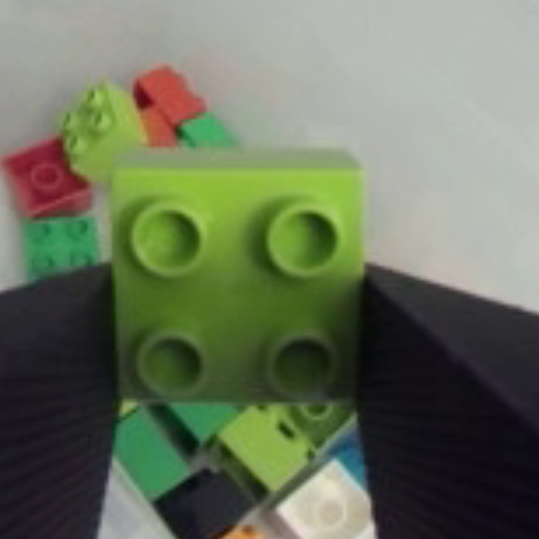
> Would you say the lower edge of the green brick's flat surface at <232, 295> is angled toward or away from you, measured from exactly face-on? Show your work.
Normal (right, down, forward): [0.01, 0.22, -0.98]
Result: away
